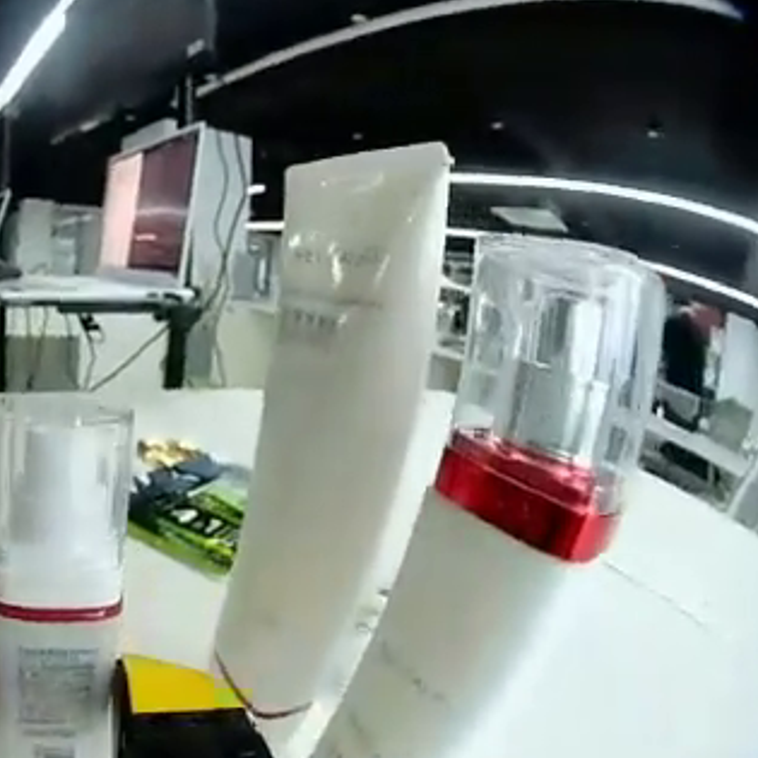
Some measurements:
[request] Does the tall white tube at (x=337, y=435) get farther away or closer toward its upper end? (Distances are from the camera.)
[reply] Closer.
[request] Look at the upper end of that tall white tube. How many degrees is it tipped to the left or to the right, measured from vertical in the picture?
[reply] 12° right.
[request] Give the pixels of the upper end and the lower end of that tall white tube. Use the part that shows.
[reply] (x=366, y=131) and (x=240, y=725)
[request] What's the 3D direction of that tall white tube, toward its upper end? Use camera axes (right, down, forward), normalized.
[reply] (0.20, -0.98, -0.08)
